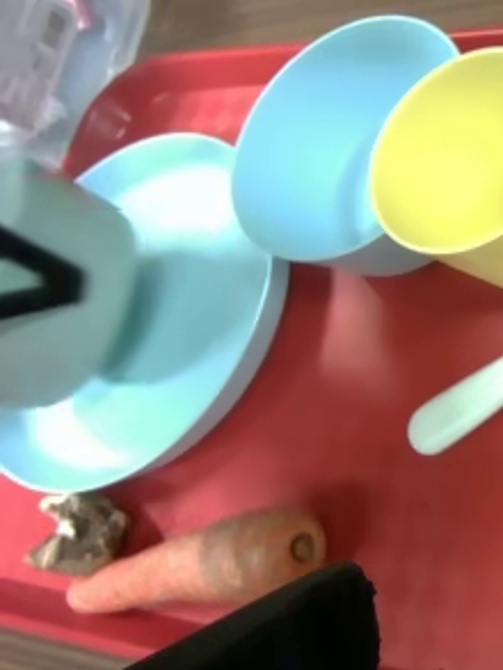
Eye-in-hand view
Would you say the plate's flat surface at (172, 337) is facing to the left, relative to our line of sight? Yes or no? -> yes
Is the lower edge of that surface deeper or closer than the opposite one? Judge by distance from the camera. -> closer
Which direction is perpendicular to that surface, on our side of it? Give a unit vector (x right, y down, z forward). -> [-0.71, -0.29, -0.64]
